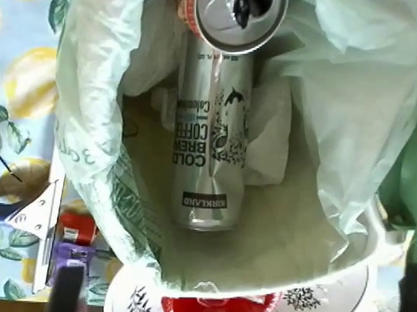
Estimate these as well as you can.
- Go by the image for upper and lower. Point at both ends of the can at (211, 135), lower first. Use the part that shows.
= (208, 230) and (213, 36)
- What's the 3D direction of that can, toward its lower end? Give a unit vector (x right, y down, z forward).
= [-0.02, 0.99, 0.11]
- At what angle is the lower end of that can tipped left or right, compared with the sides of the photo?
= Left by 2°
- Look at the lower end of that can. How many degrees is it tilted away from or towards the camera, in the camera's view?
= Away by 5°
